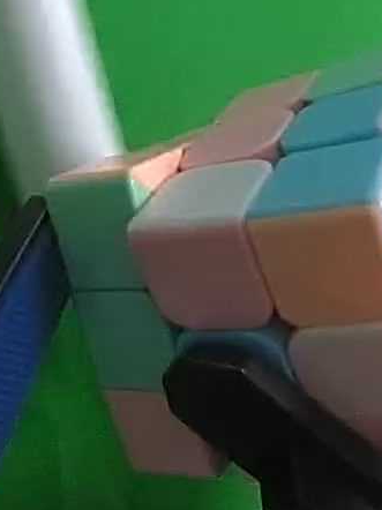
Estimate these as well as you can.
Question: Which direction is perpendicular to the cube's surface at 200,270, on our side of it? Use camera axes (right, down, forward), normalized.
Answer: x=-0.37, y=0.54, z=-0.76

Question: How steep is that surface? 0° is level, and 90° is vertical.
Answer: 77 degrees

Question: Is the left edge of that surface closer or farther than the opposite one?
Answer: farther

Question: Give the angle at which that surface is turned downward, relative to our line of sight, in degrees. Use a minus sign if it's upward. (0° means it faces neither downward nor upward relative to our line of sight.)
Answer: 37

